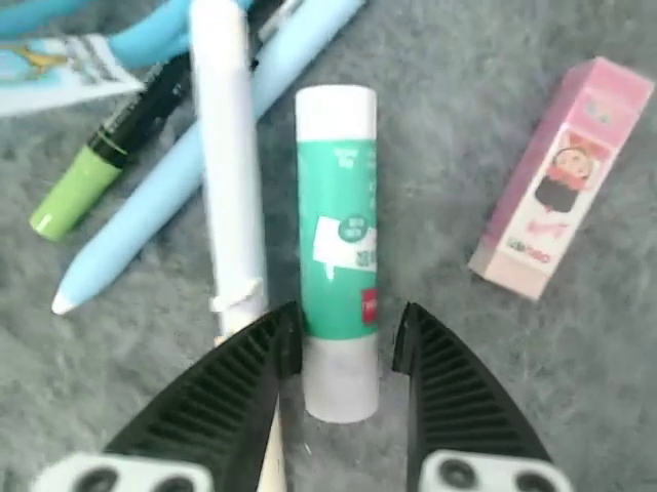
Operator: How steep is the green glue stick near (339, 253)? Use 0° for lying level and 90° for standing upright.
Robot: 3 deg.
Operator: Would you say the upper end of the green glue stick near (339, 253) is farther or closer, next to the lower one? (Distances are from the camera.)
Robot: Closer.
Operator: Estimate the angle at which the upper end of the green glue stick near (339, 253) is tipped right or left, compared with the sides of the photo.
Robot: Left by 2 deg.
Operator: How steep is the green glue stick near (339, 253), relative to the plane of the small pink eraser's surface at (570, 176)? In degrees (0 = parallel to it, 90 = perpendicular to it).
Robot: 4 deg.
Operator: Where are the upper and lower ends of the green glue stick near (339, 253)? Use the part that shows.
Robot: (333, 85) and (344, 422)
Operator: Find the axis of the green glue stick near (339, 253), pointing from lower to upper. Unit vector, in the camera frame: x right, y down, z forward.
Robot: [-0.04, -0.98, -0.17]
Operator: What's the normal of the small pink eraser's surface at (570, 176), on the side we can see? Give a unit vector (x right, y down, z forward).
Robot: [-0.05, 0.11, -0.99]
